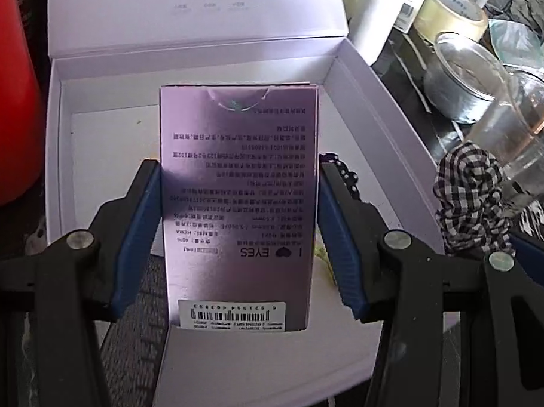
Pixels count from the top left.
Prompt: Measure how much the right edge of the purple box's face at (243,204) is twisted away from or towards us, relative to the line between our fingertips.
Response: towards by 4 degrees

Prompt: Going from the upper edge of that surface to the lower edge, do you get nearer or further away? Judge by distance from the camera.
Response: further away

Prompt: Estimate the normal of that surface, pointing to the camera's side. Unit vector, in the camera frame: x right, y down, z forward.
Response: (0.04, 0.28, -0.96)

